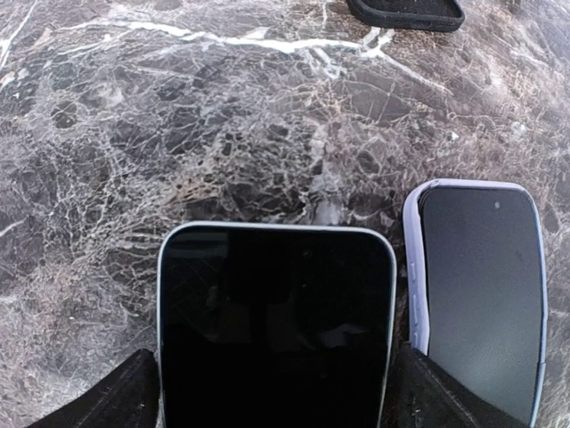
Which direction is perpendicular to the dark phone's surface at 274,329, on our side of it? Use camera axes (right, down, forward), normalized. [0.03, -0.11, -0.99]
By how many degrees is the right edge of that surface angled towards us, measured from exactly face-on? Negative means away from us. 0
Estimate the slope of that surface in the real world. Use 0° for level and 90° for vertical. 7 degrees
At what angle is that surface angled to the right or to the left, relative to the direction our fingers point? Right by 1 degree
